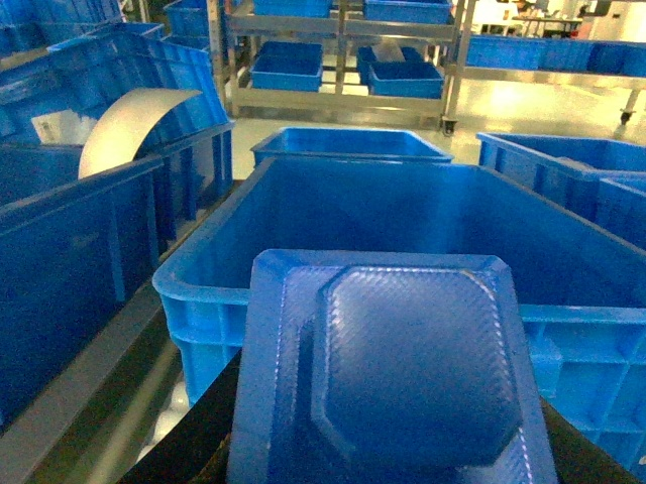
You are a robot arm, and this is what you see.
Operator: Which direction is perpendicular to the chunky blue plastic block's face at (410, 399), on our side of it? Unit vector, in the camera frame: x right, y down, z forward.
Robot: [0.01, -0.35, -0.94]
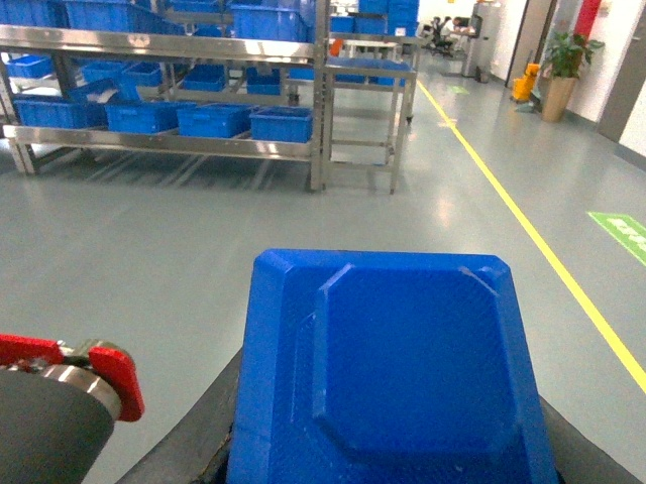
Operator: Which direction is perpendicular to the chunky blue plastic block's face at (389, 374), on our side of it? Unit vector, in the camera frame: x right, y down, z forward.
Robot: [0.08, -0.21, -0.97]
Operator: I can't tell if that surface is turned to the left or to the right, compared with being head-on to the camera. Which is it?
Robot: to the right
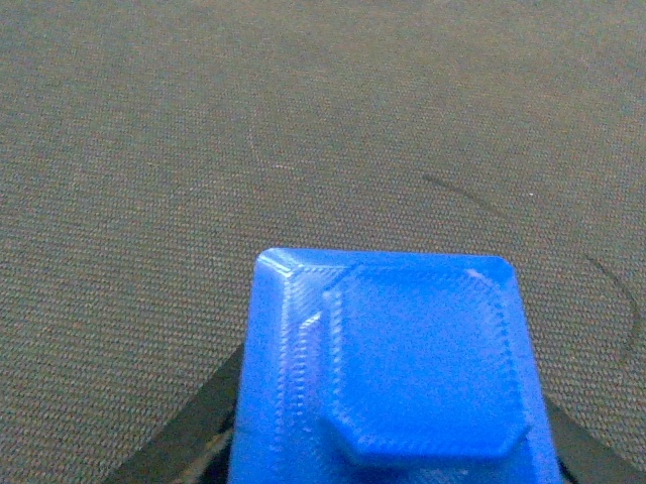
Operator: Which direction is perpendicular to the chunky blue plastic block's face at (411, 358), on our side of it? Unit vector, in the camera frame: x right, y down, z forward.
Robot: [0.13, -0.54, -0.83]
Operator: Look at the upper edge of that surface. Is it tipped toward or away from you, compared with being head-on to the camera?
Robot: away from me
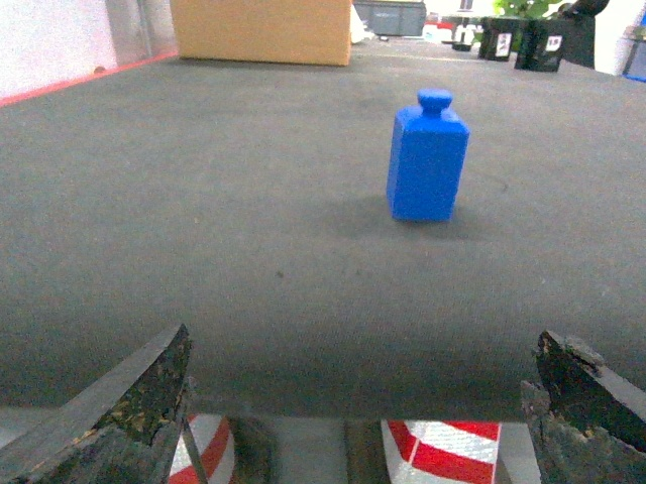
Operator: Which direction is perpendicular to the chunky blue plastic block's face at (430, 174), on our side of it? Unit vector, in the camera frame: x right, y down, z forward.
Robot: [-0.03, 0.53, -0.85]
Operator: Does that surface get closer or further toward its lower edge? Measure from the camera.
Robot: further
